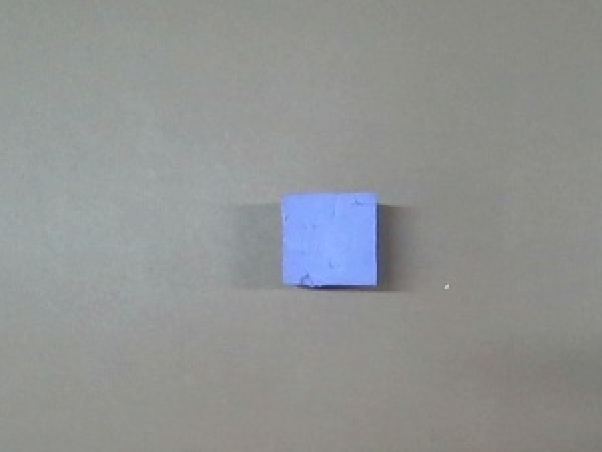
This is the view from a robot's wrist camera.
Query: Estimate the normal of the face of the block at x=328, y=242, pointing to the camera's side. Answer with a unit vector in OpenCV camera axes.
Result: (-0.10, -0.07, -0.99)
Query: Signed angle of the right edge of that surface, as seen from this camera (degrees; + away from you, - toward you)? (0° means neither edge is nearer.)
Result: -4
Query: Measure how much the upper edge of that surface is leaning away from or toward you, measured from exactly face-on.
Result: away by 3 deg
